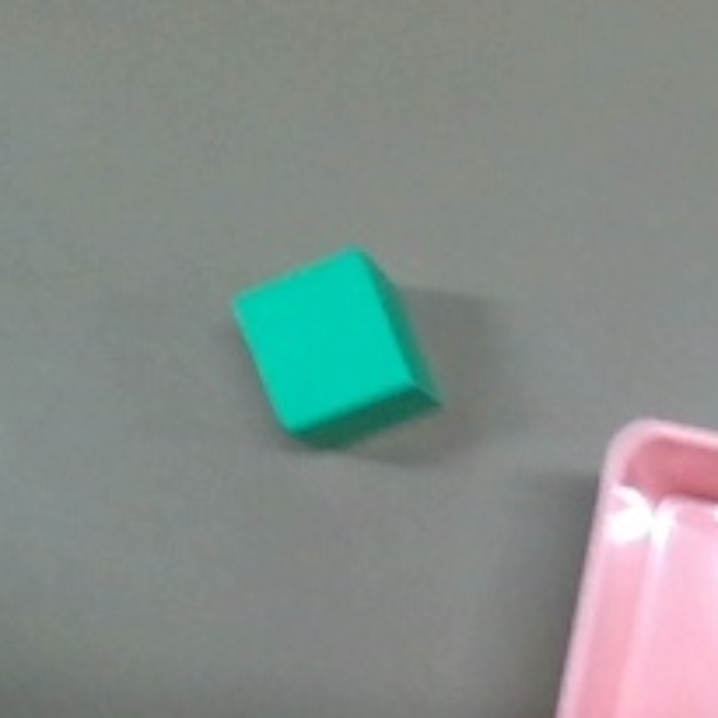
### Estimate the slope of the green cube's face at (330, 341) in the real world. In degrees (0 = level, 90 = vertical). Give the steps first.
Normal (right, down, forward): (-0.23, -0.17, -0.96)
Up: (-0.26, -0.17, -0.95)
Result: 2°

